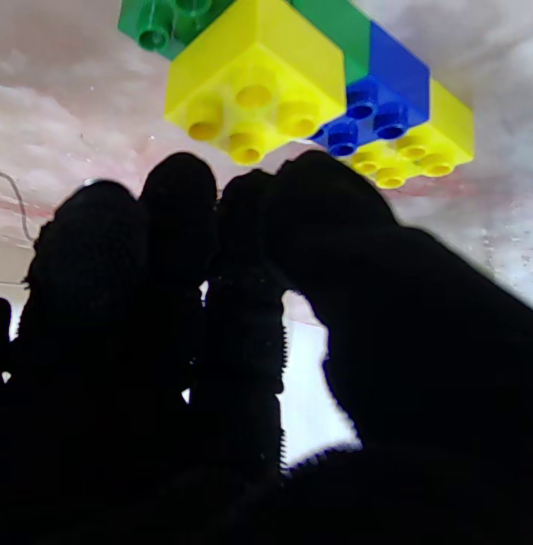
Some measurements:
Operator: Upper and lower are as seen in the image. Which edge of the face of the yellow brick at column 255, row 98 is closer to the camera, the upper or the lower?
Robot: Upper.
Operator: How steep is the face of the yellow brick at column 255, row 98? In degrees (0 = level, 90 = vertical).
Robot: 18 degrees.
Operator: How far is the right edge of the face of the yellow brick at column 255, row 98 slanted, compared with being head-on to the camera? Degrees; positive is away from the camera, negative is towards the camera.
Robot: 7
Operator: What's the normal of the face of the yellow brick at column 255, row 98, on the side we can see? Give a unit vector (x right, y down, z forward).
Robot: [0.07, 0.87, -0.49]
